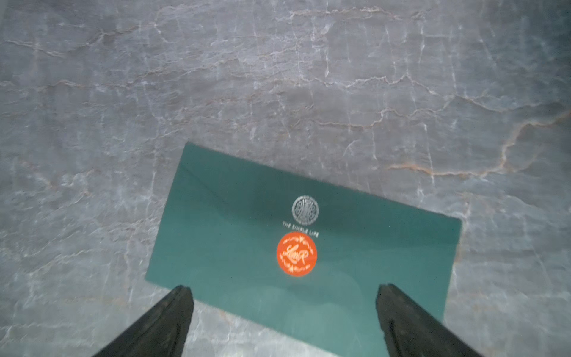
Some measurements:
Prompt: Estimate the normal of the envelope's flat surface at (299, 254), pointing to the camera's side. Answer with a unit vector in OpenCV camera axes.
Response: (-0.08, -0.11, -0.99)

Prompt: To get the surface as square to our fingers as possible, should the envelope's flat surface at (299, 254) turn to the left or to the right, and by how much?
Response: Turn it right by 6°.

